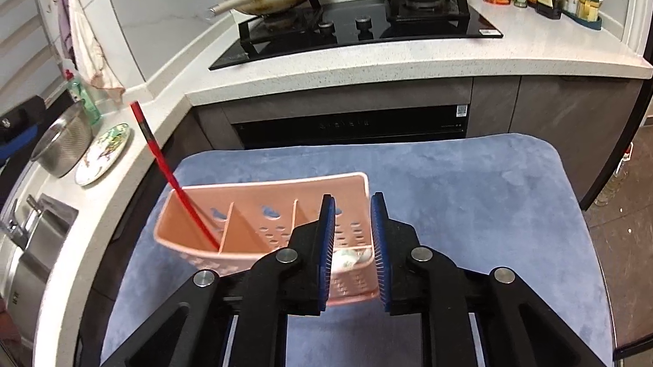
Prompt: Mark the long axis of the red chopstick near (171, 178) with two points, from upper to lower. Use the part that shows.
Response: (133, 101) and (219, 249)

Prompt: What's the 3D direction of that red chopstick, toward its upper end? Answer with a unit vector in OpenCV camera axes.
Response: (-0.38, -0.81, -0.45)

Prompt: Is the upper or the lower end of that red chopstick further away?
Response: lower

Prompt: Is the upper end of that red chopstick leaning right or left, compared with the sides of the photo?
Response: left

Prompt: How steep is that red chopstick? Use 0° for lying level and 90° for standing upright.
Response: 66°

